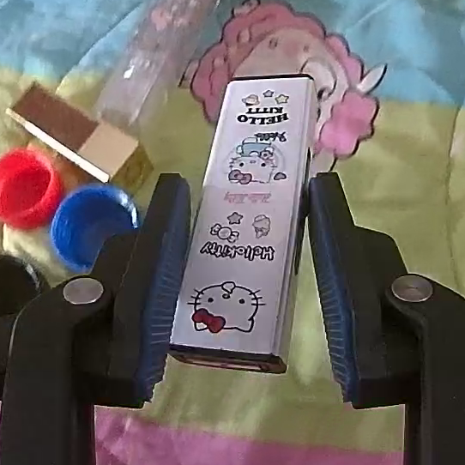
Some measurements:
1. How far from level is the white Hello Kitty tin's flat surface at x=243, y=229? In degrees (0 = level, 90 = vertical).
7°
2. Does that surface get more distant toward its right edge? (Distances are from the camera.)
No
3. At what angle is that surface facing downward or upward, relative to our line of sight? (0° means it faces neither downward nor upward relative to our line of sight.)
27° up
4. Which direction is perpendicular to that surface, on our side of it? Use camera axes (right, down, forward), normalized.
(-0.23, -0.45, -0.87)
